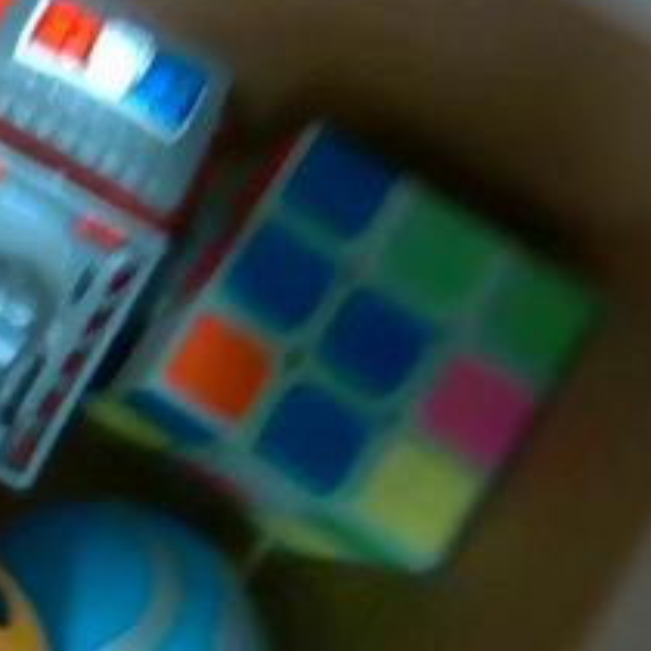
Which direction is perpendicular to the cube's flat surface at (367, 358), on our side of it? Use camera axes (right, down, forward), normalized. (0.47, -0.15, -0.87)
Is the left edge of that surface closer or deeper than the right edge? Closer.
